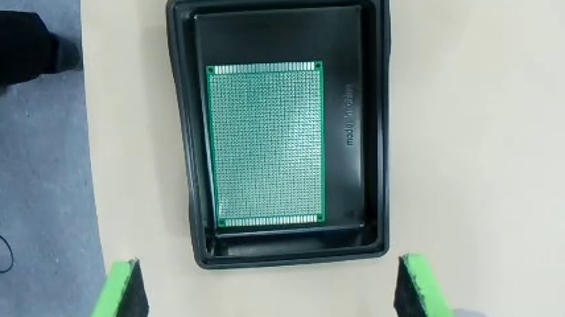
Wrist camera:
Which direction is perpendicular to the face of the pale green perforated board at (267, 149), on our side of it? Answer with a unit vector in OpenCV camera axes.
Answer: x=0.06, y=0.32, z=-0.95
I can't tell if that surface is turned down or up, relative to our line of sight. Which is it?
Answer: Down.
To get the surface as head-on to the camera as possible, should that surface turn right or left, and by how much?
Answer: Turn it 2° left.
